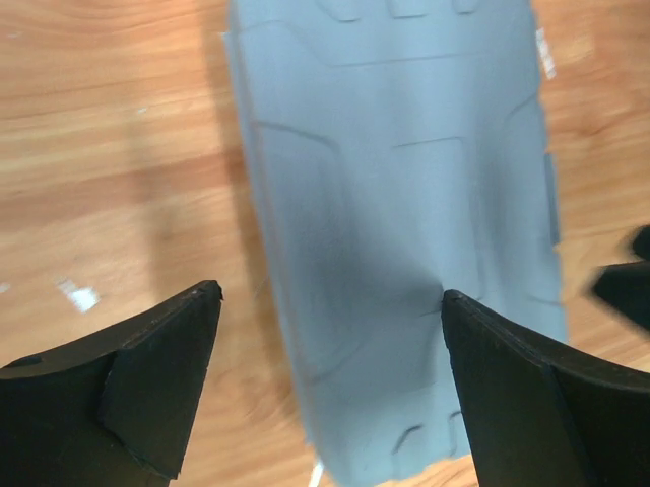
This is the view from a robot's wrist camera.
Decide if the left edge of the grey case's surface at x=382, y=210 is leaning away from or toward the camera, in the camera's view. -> Toward
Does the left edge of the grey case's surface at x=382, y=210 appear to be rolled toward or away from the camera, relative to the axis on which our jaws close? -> Toward
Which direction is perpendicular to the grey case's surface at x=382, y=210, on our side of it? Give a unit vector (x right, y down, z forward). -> [0.24, 0.06, -0.97]
